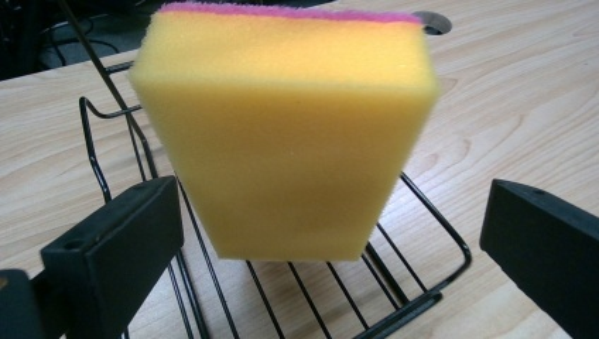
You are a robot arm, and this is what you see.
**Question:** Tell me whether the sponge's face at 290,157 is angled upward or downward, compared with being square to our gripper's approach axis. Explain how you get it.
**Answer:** Normal (right, down, forward): [0.00, 0.79, -0.61]
Fingers: [0.00, -0.30, 0.95]
Result: Down.

